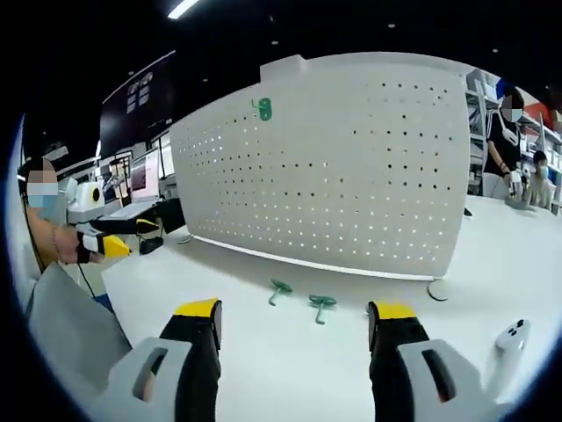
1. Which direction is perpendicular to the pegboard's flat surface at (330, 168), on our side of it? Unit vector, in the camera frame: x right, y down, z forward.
(-0.48, 0.33, -0.81)
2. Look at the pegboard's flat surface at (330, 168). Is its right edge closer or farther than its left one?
closer
